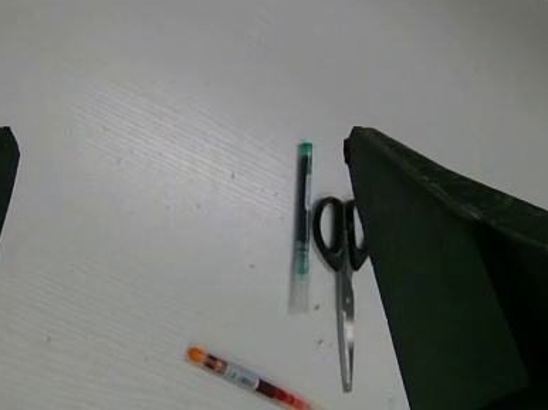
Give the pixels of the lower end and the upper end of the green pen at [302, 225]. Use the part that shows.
[298, 313] and [306, 142]

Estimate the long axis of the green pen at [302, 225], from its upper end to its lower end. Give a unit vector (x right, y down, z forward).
x=-0.07, y=0.99, z=-0.10

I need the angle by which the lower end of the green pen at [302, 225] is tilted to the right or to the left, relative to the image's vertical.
left by 3°

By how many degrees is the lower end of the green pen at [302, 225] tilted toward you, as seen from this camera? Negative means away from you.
4

